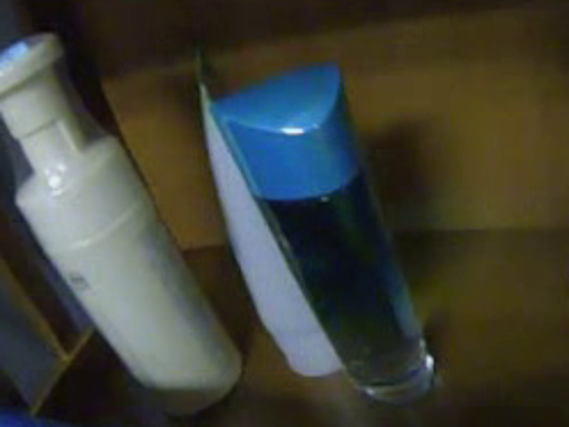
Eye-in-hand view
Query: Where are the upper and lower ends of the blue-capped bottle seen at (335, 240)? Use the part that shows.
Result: (270, 78) and (411, 400)
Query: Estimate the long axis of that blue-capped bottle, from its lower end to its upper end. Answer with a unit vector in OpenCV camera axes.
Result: x=-0.35, y=-0.77, z=-0.53
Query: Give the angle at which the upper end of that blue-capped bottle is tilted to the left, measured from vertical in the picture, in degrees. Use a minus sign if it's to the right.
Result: 24
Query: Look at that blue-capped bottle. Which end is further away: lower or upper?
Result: the lower end
